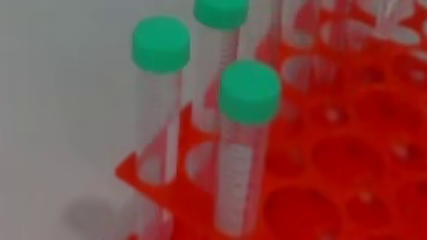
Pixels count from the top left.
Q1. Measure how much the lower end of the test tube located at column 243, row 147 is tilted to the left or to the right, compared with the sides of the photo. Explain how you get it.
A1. Ends: lower column 232, row 237; upper column 252, row 62
Result: to the left by 7°

